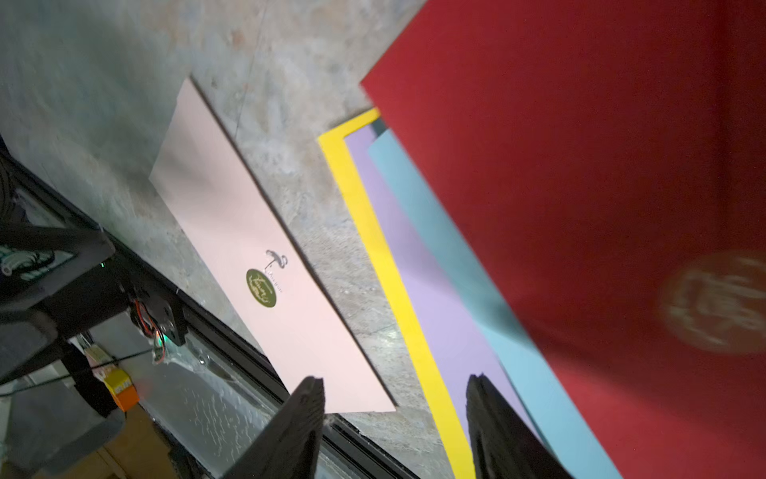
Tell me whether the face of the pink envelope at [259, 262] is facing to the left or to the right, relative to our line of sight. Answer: Left
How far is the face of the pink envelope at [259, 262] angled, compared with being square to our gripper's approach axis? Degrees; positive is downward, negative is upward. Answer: 1
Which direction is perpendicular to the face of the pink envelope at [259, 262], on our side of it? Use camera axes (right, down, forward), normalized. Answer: x=-0.44, y=0.42, z=-0.79
